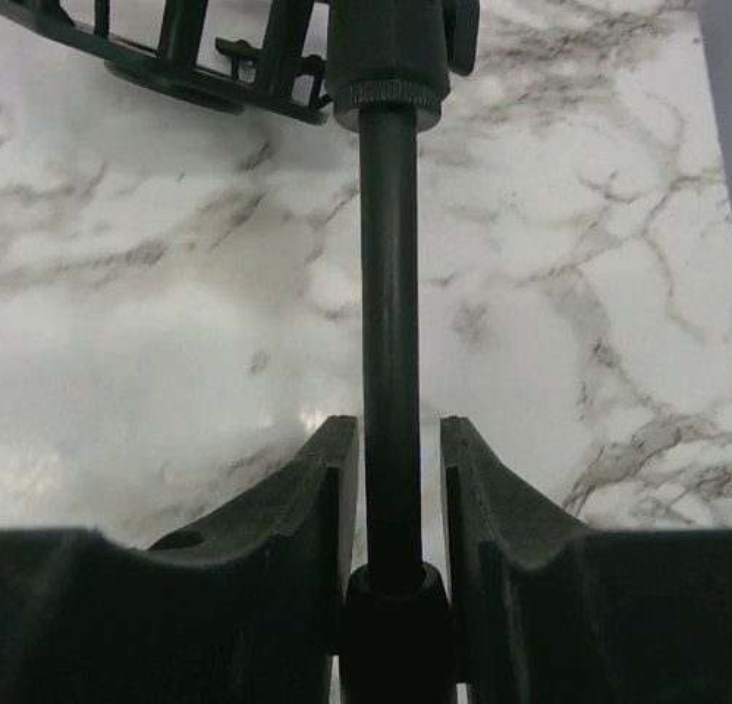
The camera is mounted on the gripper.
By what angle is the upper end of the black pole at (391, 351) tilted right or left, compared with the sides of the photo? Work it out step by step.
Ends: upper (385, 106); lower (398, 594)
Result: 2° left

